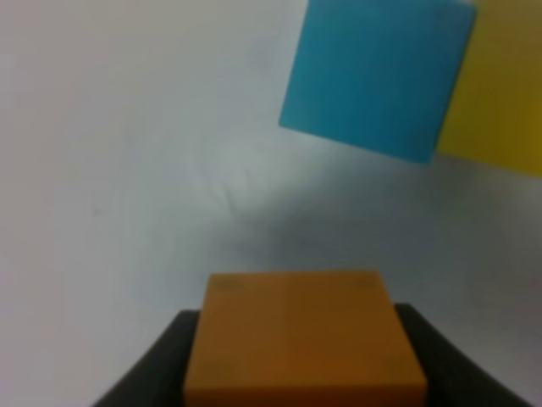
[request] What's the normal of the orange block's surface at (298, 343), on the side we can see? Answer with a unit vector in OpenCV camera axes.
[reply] (0.00, -0.92, -0.40)
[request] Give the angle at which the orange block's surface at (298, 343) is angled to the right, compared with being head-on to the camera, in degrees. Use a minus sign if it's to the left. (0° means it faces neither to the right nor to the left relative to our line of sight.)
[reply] 2
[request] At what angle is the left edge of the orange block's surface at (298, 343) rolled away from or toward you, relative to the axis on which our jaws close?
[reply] 0 deg
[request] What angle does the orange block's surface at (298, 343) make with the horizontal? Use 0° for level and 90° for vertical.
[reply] 72 deg
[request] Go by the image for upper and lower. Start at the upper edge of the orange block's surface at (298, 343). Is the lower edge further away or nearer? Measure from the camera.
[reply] nearer
